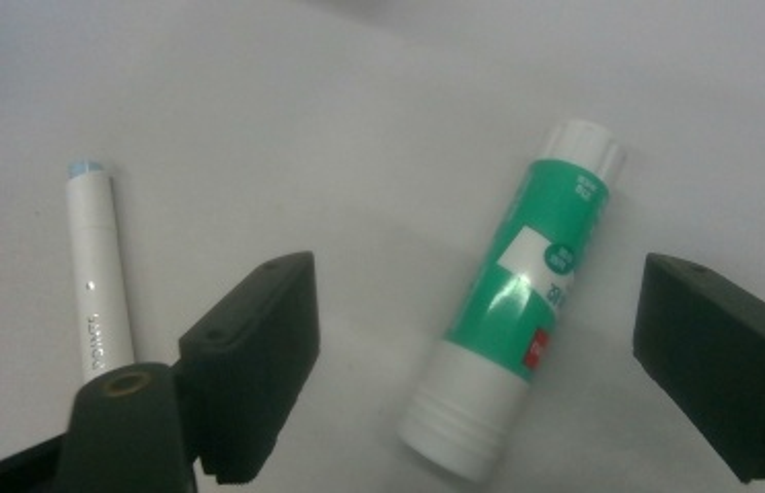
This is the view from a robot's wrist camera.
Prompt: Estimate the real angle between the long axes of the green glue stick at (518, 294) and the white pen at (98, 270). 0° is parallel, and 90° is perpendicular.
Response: 47°

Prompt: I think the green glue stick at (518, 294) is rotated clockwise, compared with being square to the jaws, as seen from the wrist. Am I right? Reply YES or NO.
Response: YES

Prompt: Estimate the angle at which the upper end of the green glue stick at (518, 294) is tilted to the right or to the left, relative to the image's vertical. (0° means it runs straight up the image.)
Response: Right by 24°

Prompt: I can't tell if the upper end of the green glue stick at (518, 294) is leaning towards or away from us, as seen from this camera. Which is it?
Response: Away

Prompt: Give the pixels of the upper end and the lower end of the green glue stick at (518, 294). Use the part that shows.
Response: (595, 124) and (440, 465)

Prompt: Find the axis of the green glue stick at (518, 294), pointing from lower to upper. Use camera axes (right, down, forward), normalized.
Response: [0.47, -0.87, 0.17]

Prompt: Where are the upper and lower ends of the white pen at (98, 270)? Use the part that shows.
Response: (85, 163) and (110, 376)

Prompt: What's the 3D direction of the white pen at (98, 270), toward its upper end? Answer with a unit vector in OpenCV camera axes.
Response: [-0.31, -0.88, 0.36]

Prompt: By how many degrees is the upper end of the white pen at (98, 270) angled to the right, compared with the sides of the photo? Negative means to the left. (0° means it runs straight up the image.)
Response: -7

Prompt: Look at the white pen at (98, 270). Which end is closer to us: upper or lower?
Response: Lower

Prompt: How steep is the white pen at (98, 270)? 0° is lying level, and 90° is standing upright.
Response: 0°

